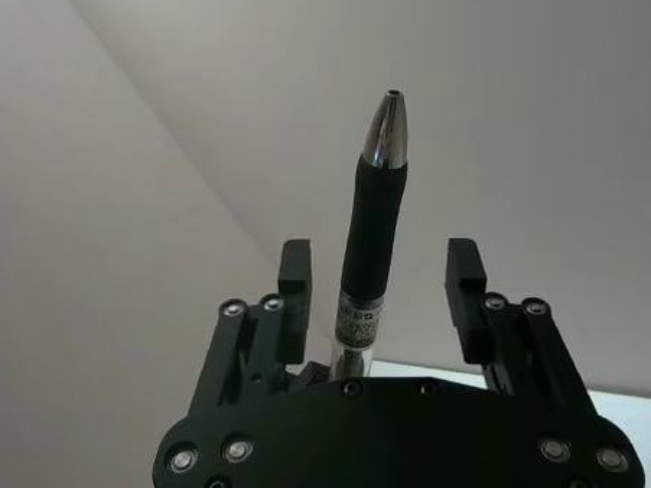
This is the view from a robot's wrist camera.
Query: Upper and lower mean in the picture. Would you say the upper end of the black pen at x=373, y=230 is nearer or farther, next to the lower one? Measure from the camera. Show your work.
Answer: Ends: upper x=396, y=90; lower x=348, y=380
Axis, lower to upper (right, down, forward): x=0.09, y=-0.78, z=-0.62
Result: nearer
